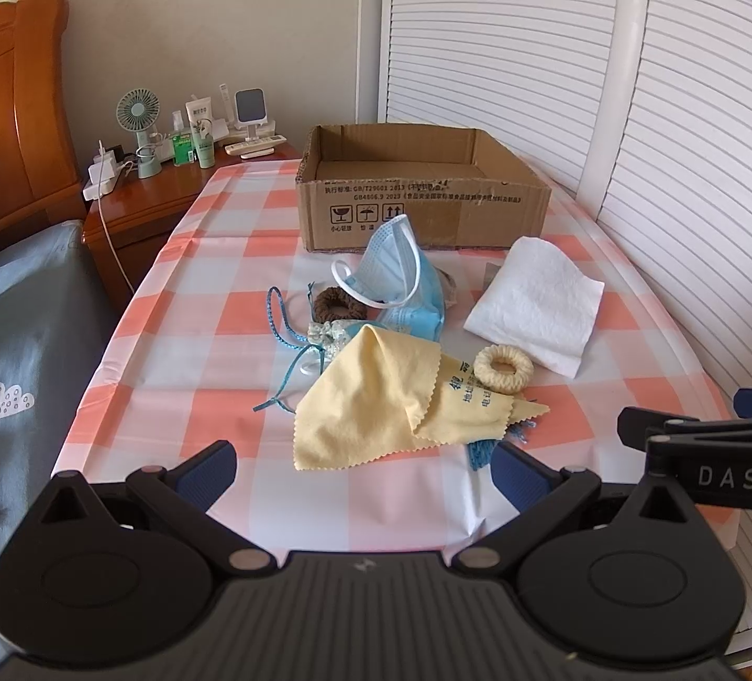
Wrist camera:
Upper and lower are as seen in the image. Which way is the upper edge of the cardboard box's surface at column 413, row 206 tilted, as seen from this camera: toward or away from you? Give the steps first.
Normal (right, down, forward): [0.10, 0.71, -0.69]
Result: Toward

